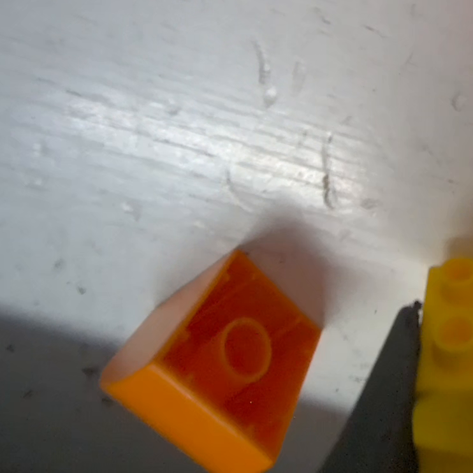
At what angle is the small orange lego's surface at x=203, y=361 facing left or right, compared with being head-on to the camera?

right by 38°

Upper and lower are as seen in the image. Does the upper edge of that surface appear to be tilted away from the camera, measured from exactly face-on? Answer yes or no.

yes

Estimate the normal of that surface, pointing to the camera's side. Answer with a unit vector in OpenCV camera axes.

(0.62, -0.42, -0.66)

